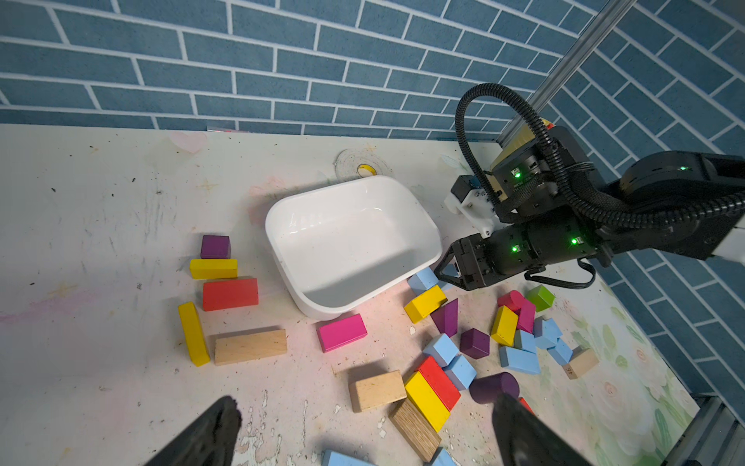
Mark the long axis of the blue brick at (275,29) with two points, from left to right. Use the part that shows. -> (231,20) and (315,37)
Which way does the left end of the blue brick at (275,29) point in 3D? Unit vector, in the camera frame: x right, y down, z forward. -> x=-0.86, y=0.14, z=-0.49
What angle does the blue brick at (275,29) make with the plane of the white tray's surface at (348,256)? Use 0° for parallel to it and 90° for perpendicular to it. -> 1 degree
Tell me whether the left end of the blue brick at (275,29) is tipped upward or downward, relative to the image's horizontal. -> Up
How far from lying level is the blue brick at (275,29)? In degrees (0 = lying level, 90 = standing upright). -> 1 degree
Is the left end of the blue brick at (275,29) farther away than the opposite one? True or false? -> False
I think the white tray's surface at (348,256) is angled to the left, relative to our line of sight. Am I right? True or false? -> False
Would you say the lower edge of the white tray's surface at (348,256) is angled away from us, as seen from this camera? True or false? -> False
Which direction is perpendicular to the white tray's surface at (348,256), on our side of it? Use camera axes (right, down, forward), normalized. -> x=0.35, y=-0.55, z=-0.75
